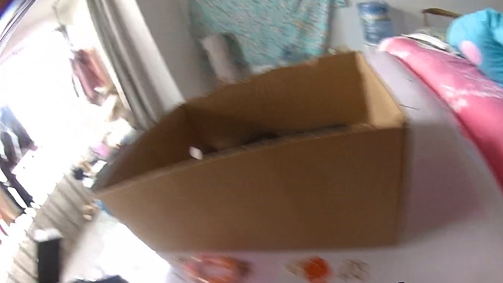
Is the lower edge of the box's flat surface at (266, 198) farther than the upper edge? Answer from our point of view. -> yes
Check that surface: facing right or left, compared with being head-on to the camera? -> left
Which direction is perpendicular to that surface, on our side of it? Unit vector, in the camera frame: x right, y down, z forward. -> [-0.25, 0.54, -0.81]
